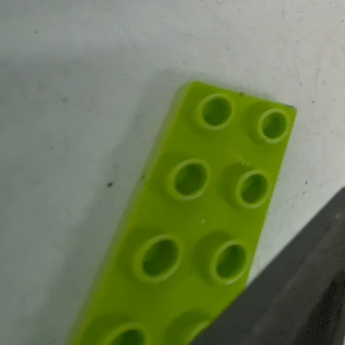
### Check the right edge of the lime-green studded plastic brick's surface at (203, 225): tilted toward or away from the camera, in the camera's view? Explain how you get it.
Normal (right, down, forward): x=0.20, y=-0.07, z=-0.98
Result: Away.

